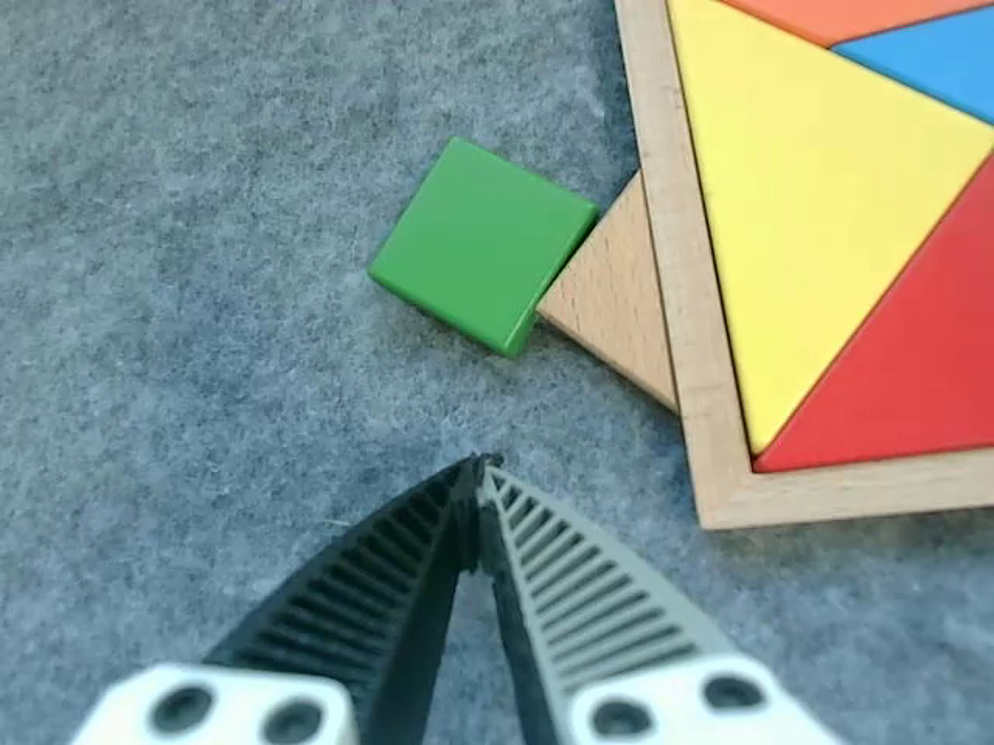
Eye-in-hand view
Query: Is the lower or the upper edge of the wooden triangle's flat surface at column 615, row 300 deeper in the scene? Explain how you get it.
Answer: Normal (right, down, forward): x=-0.21, y=-0.16, z=-0.96
Result: the upper edge
